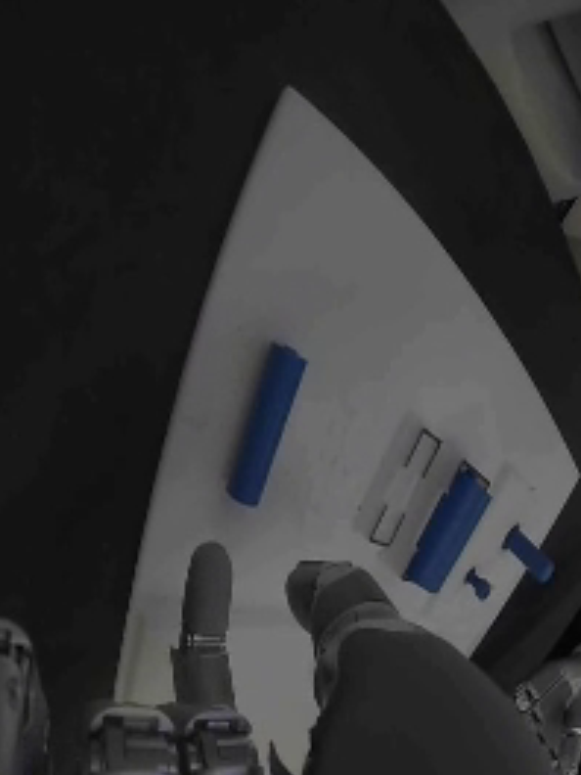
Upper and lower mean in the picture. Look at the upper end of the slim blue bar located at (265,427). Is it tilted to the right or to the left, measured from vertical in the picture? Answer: Right
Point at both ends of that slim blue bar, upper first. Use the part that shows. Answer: (290,349) and (241,503)
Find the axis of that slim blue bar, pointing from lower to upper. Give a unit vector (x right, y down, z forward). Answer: x=0.38, y=-0.92, z=-0.06
